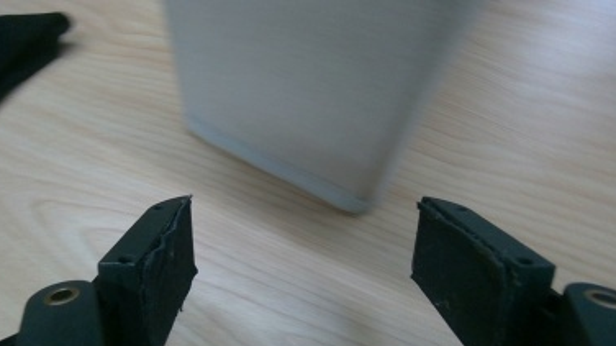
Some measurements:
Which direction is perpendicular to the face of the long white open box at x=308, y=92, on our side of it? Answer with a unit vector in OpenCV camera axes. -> x=-0.43, y=0.64, z=-0.64
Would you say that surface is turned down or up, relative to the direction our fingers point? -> down
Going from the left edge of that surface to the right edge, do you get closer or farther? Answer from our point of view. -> closer
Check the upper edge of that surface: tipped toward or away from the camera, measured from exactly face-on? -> toward the camera
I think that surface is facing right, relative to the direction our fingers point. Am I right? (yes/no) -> no
